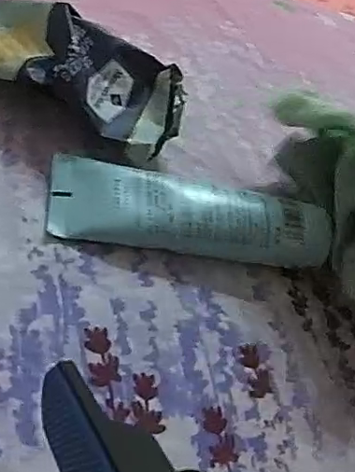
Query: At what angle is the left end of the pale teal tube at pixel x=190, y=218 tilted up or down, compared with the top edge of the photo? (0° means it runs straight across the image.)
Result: 11° up
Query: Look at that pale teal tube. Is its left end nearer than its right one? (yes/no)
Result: yes
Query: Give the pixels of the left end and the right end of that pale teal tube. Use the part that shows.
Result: x=47, y=193 and x=330, y=247
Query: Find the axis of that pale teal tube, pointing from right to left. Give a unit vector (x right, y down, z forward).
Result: x=-0.96, y=-0.17, z=-0.20
